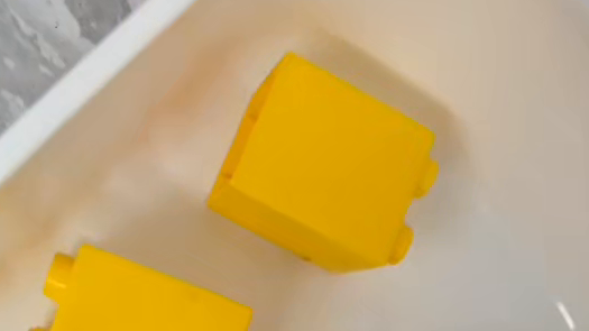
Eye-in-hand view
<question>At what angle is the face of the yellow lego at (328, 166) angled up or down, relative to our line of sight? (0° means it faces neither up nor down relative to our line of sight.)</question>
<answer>5° up</answer>
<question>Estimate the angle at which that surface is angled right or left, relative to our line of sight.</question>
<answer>20° right</answer>
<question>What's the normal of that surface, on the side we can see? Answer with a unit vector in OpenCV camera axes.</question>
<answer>x=0.29, y=-0.09, z=-0.95</answer>
